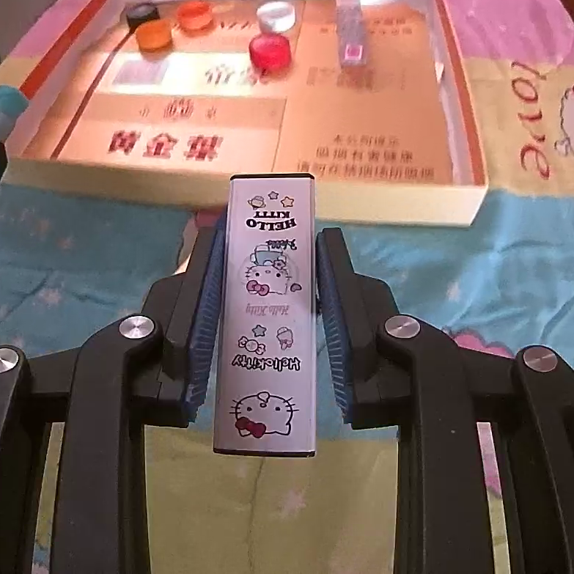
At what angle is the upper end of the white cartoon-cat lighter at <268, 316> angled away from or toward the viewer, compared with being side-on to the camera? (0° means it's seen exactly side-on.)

14° away.

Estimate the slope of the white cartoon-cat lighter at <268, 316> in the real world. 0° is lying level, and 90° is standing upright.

9°.

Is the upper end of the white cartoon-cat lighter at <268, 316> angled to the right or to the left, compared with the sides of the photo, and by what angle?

2° right.

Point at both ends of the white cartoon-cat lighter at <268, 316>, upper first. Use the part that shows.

<273, 173> and <263, 456>

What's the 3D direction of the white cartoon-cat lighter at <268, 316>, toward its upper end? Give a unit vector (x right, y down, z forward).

(0.02, -0.96, 0.28)

